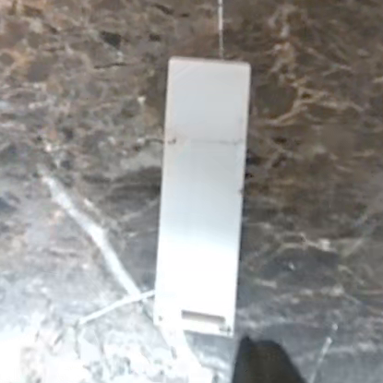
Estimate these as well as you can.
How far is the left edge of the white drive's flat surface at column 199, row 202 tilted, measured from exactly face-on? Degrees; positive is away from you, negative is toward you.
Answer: 3
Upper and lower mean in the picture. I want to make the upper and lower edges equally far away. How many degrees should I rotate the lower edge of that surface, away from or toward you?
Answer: turn it toward me by 17°
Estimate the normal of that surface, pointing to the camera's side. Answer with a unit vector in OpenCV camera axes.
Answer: x=-0.06, y=0.27, z=-0.96
